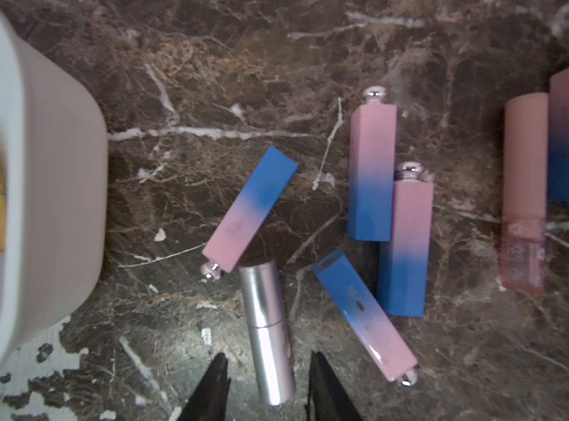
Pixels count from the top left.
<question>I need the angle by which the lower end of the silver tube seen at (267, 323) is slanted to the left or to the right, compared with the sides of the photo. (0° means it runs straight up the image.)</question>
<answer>9° to the right</answer>
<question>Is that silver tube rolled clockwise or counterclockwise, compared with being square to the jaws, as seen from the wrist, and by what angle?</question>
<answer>11° counterclockwise</answer>
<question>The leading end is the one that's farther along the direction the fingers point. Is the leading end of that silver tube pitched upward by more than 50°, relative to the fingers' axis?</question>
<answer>yes</answer>
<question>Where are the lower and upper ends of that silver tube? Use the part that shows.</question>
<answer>(280, 404) and (256, 258)</answer>
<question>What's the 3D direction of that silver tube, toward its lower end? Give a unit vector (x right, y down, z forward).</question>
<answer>[0.16, 0.99, 0.03]</answer>
